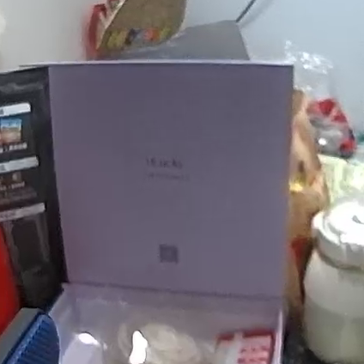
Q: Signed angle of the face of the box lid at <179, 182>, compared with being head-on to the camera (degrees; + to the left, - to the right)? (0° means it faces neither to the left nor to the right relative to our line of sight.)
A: 14
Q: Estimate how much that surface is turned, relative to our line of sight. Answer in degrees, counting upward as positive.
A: -20
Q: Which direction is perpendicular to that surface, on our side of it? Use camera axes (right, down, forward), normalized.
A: x=-0.23, y=0.33, z=-0.92
